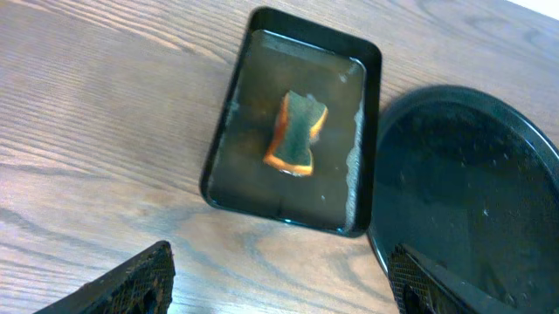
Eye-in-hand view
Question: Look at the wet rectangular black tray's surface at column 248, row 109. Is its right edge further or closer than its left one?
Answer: Further.

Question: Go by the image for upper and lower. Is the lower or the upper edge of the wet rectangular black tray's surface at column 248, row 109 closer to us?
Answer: Lower.

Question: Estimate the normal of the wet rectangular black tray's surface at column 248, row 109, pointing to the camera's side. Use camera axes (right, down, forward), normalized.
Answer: [0.22, -0.32, -0.92]

